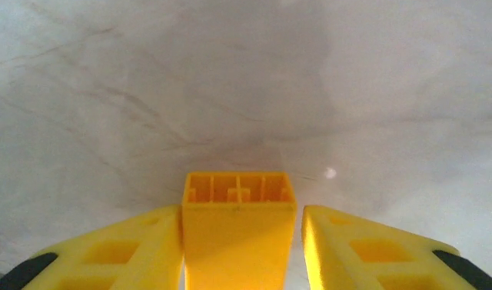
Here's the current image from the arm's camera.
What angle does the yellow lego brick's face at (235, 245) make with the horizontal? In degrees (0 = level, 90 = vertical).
2 deg
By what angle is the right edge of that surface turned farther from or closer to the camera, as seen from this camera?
farther from the camera by 7 deg
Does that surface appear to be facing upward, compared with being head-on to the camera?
no
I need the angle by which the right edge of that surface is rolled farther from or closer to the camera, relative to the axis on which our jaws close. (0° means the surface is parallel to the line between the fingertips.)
farther from the camera by 5 deg
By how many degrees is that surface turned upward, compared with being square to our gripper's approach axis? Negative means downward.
3
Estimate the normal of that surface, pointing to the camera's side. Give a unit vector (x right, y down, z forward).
[0.10, 0.51, -0.86]
